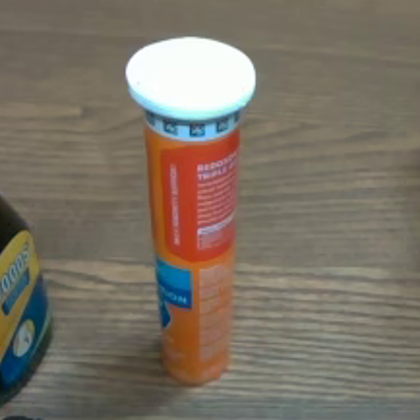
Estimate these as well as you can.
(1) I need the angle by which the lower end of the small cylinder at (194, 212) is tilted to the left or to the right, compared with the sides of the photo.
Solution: 2 deg right
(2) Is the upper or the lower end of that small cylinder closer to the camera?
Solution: Upper
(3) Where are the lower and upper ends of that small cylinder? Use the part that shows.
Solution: (199, 384) and (189, 38)
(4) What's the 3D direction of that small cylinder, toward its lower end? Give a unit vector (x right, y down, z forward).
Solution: (0.00, 0.73, 0.69)
